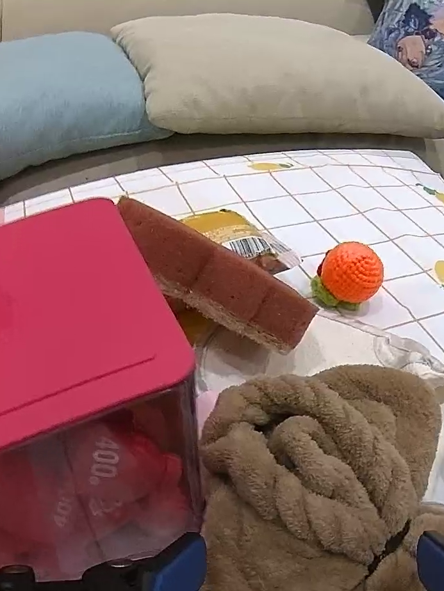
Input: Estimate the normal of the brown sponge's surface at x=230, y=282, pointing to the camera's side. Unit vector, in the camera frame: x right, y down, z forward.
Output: [0.13, 0.18, -0.97]
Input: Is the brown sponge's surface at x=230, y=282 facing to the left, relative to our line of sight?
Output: No
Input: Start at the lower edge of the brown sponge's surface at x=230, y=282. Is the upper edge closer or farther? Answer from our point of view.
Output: Closer
